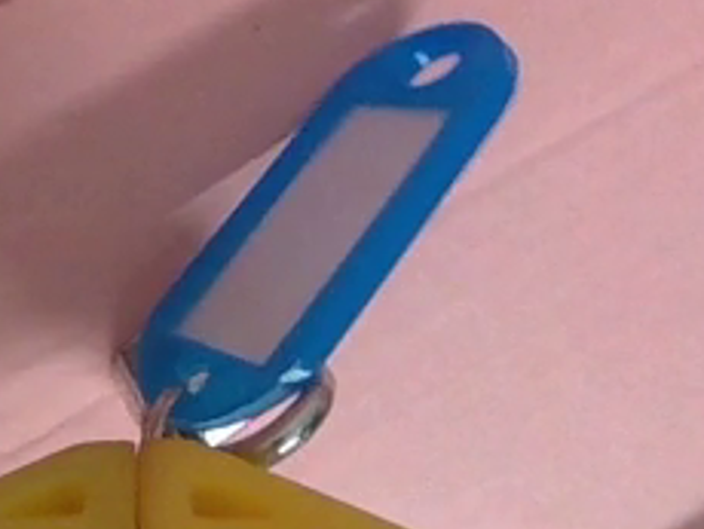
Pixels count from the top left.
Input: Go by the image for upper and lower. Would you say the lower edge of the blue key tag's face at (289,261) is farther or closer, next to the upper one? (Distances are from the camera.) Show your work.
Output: Normal (right, down, forward): (-0.56, -0.57, -0.60)
Result: closer
